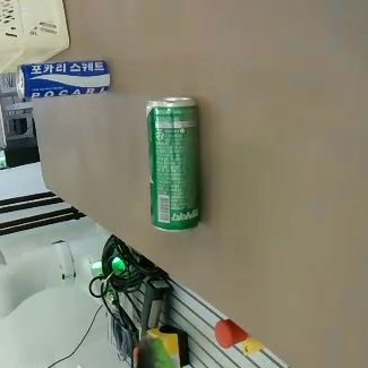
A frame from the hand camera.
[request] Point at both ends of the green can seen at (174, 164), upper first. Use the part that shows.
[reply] (173, 97) and (173, 230)
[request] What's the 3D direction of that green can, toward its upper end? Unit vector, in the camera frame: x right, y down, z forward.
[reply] [0.03, -0.97, -0.23]
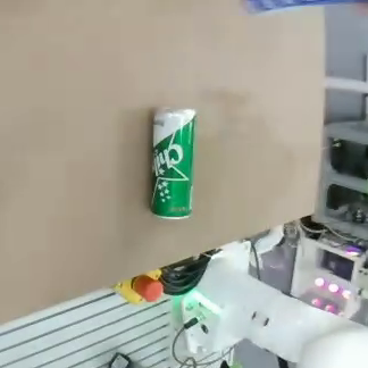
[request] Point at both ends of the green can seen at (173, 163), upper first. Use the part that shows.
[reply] (177, 107) and (169, 218)
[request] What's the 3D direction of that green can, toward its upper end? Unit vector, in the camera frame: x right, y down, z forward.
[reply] [0.09, -0.97, -0.22]
